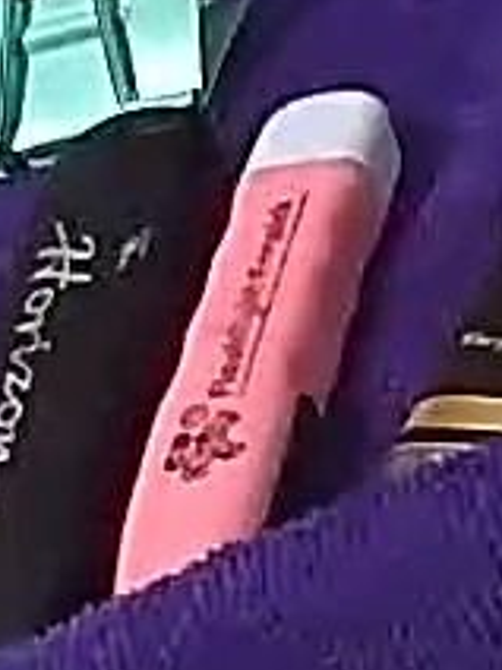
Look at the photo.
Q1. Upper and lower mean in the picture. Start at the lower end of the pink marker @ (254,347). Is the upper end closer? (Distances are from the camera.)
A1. no

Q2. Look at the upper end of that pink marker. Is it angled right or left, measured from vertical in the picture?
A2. right

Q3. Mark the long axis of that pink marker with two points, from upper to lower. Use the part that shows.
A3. (363,93) and (160,608)

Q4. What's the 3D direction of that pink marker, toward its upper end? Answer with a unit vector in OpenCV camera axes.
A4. x=0.28, y=-0.69, z=0.66

